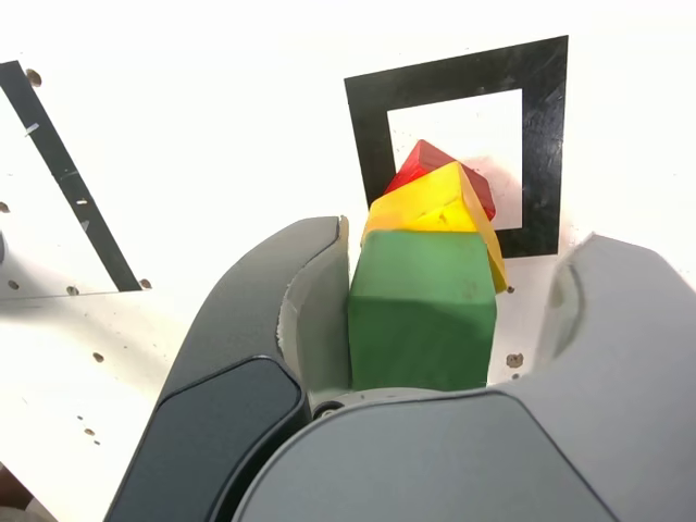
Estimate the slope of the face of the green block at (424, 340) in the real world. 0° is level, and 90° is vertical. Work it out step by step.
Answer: Normal (right, down, forward): x=-0.14, y=0.35, z=-0.93
Up: x=-0.17, y=0.52, z=-0.84
Result: 11°
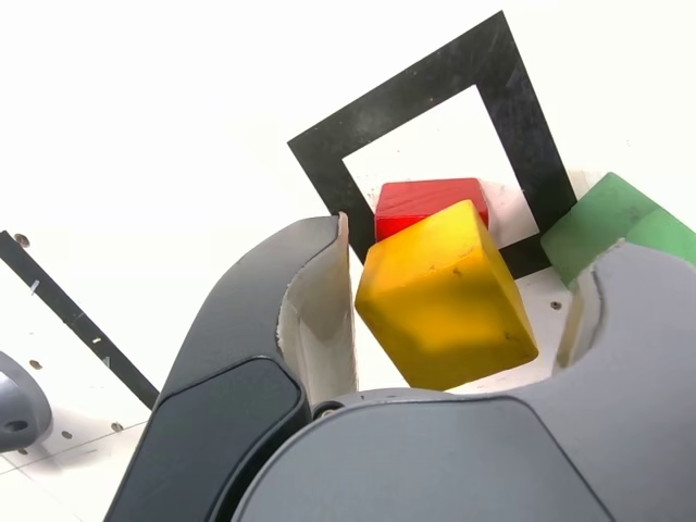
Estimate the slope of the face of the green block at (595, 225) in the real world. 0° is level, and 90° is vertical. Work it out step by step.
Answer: Normal (right, down, forward): x=-0.80, y=-0.57, z=-0.17
Up: x=-0.16, y=0.46, z=-0.87
Result: 89°
